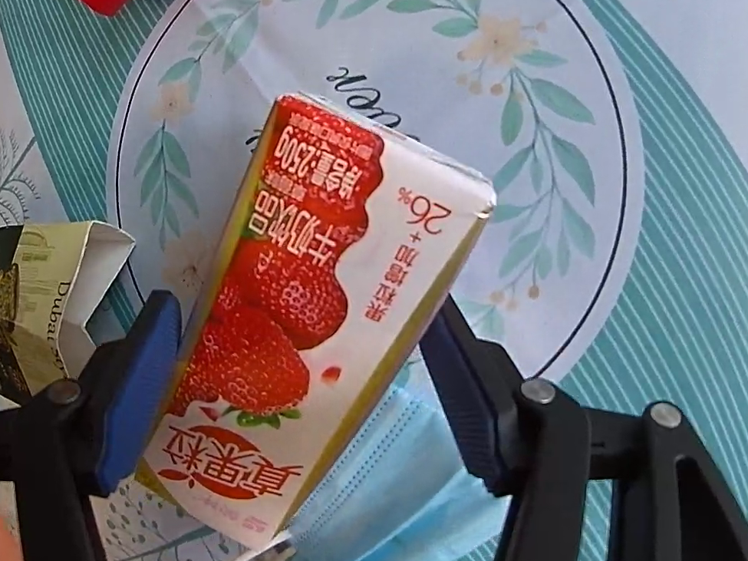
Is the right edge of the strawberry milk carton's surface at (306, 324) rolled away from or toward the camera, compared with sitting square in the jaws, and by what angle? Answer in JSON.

{"direction": "toward", "degrees": 12}

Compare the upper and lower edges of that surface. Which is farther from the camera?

The lower edge.

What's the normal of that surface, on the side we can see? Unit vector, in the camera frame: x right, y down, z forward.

[-0.05, 0.27, -0.96]

